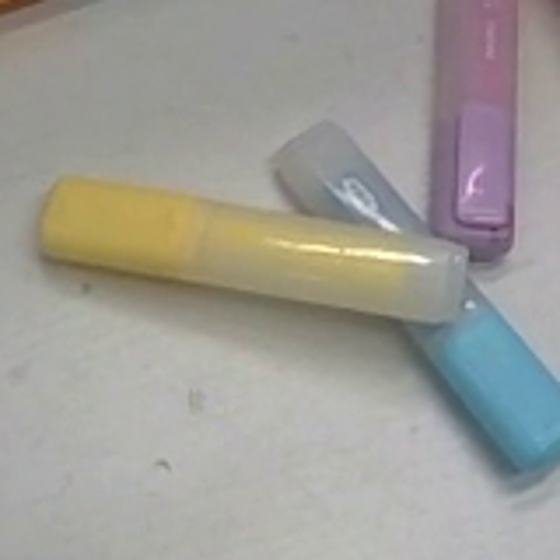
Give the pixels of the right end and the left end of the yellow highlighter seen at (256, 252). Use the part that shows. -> (466, 291) and (42, 212)
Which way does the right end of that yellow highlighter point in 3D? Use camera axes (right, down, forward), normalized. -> x=0.97, y=0.18, z=-0.13
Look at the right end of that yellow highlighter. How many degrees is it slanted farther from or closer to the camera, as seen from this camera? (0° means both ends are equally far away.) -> 9° closer to the camera
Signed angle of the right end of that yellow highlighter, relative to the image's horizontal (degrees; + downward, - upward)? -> 11
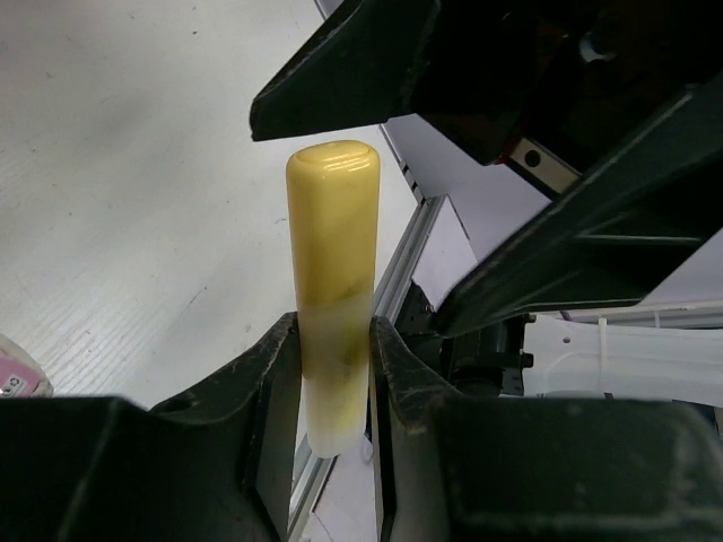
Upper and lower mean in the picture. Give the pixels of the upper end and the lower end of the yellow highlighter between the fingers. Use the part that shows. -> (330, 141) and (336, 456)
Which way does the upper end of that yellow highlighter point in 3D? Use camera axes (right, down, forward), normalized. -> x=0.02, y=-0.83, z=-0.56
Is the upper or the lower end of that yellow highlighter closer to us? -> The upper end
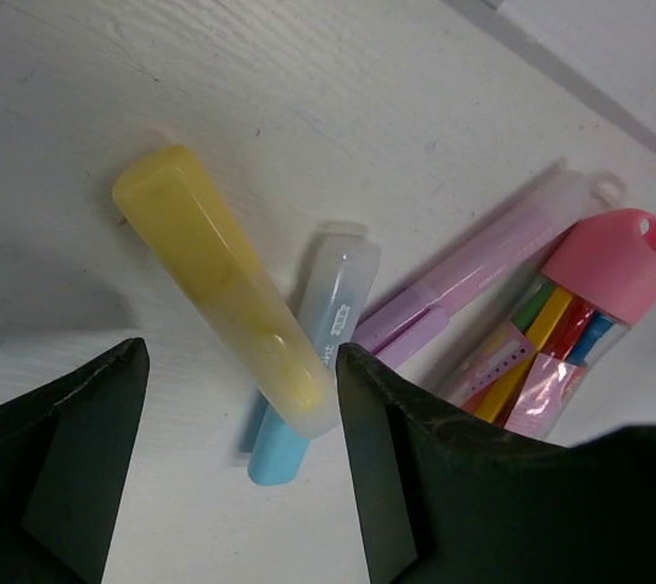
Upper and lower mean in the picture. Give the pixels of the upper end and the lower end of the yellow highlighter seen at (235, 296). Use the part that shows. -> (138, 161) and (330, 429)
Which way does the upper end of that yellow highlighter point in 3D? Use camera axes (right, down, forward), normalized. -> x=-0.38, y=-0.69, z=-0.62
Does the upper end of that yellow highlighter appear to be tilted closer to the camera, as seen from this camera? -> Yes
